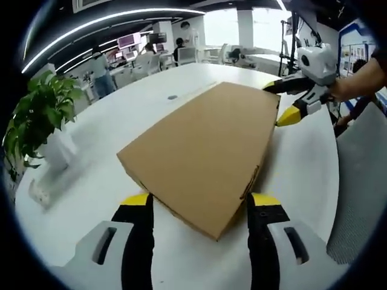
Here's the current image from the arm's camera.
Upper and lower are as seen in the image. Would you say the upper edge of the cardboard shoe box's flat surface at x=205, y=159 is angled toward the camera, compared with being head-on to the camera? nope
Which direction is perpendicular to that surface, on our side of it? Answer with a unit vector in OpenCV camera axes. (-0.08, -0.69, -0.72)
